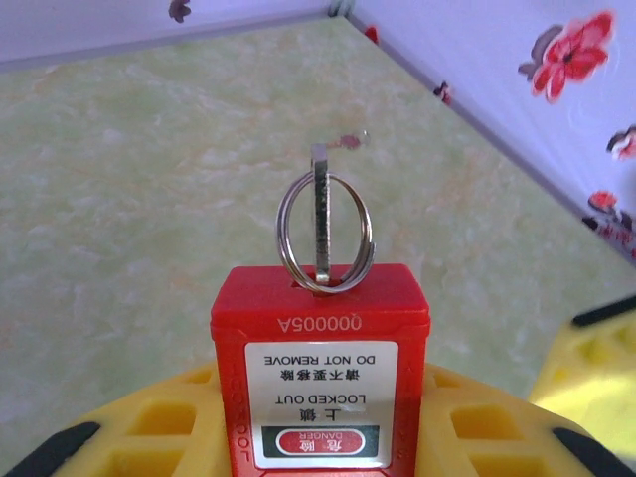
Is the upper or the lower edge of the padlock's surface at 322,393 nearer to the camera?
the upper edge
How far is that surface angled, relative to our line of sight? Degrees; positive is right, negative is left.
1
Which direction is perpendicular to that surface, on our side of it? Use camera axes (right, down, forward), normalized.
(0.00, 0.30, -0.95)
